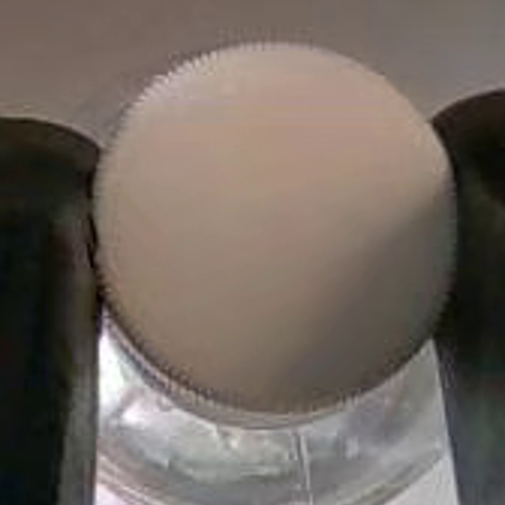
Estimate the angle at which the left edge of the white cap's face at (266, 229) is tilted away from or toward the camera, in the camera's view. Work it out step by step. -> Normal (right, down, forward): [0.03, -0.18, -0.98]
Result: Toward by 3°
